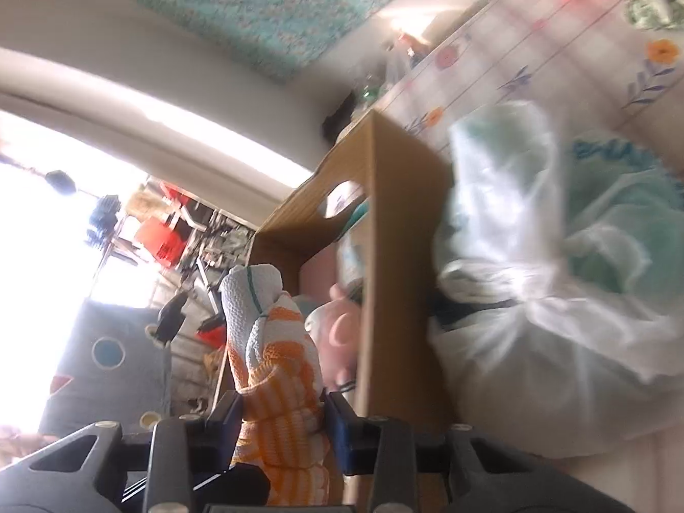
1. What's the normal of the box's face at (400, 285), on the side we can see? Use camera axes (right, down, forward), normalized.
x=0.59, y=-0.45, z=-0.67
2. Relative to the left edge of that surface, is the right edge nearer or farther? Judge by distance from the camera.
Farther.
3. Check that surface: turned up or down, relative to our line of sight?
Up.
